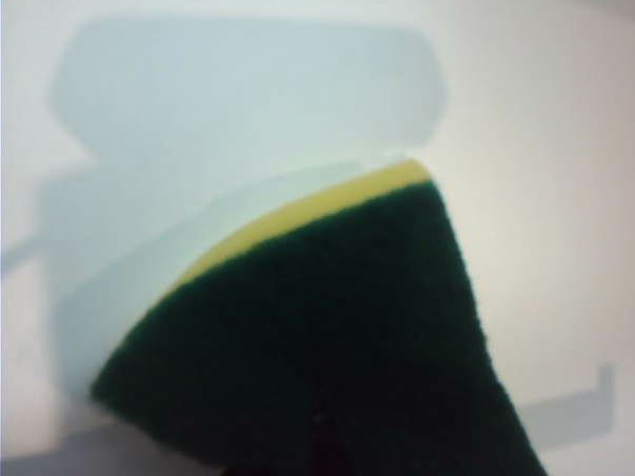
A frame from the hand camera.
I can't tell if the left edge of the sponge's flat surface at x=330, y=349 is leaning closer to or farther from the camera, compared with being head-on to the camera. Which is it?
closer

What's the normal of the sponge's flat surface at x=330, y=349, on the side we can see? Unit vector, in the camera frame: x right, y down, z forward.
[0.22, 0.02, -0.98]

